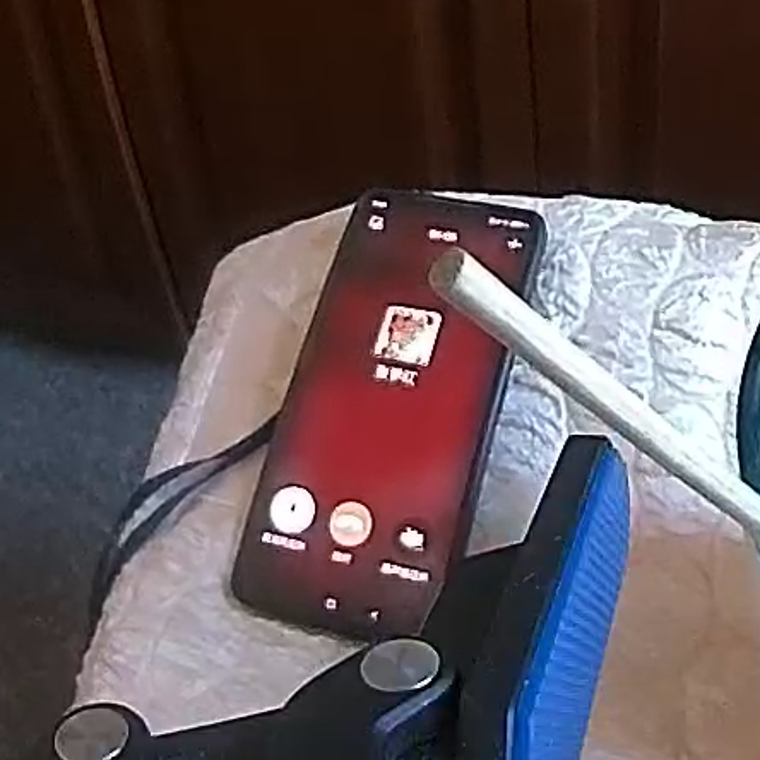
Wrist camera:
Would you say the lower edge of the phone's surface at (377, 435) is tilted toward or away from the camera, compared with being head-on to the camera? Toward the camera
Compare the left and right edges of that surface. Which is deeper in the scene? The left edge
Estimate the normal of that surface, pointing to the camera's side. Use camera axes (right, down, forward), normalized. (-0.30, -0.40, -0.87)
